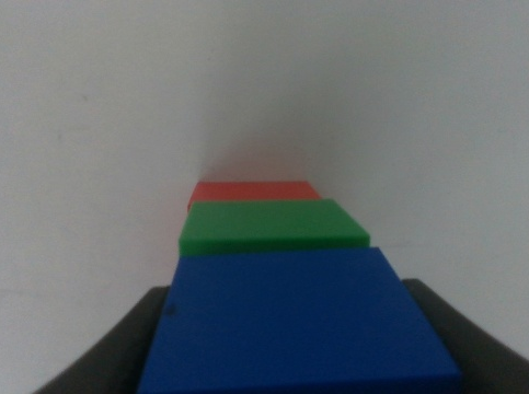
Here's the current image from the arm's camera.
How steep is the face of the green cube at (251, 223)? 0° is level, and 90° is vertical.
87 degrees
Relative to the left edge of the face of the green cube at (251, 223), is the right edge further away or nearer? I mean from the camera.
further away
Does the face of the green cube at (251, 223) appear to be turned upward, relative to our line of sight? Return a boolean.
true
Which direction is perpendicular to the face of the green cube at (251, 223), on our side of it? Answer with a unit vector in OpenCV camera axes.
(0.09, -0.97, -0.22)
